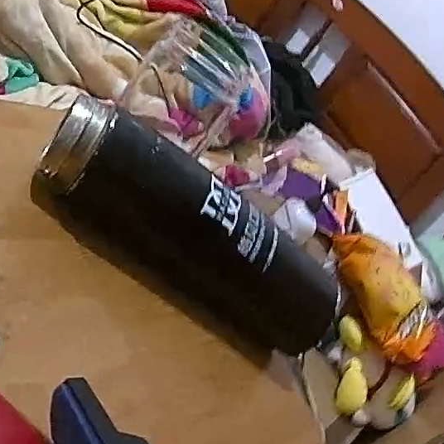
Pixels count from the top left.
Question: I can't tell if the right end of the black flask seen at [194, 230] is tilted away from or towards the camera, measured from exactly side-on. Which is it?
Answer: away from the camera

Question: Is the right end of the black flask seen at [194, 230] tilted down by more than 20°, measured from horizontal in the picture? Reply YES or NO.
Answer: YES

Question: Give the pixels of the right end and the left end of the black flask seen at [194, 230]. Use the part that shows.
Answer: [324, 335] and [53, 135]

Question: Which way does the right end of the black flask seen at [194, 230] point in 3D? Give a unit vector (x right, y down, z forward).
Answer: x=0.75, y=0.54, z=0.39

